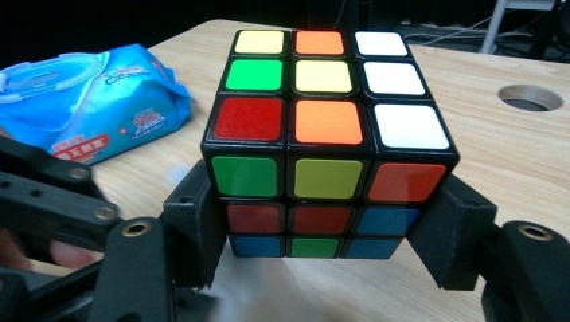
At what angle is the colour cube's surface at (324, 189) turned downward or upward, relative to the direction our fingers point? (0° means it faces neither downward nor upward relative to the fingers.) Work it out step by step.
Normal (right, down, forward): [-0.03, 0.74, -0.67]
Fingers: [-0.01, -0.31, 0.95]
Result: down by 30 degrees

